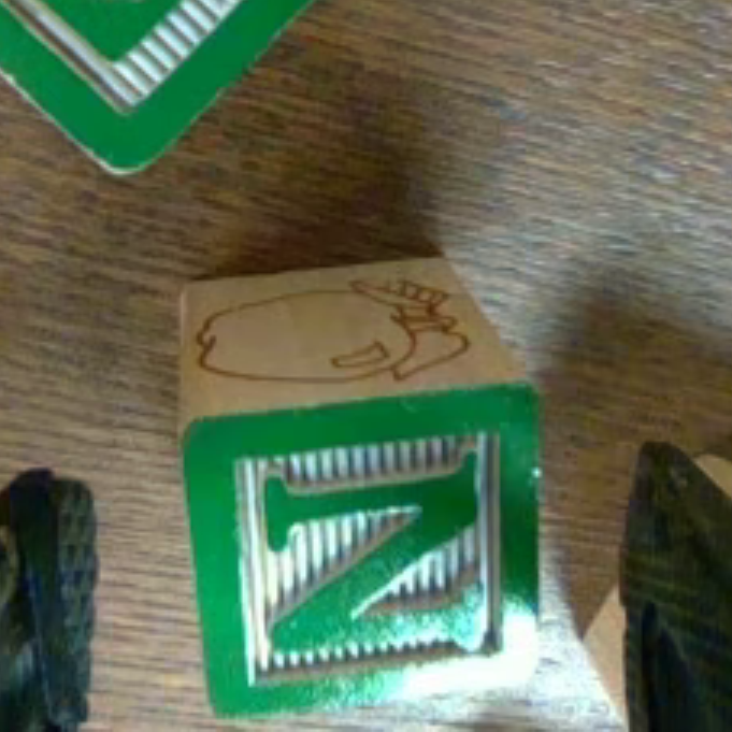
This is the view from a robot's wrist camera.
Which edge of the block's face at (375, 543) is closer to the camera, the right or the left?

the left edge

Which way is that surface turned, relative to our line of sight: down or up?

down

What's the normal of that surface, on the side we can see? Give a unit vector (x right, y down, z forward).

(0.14, 0.34, -0.93)

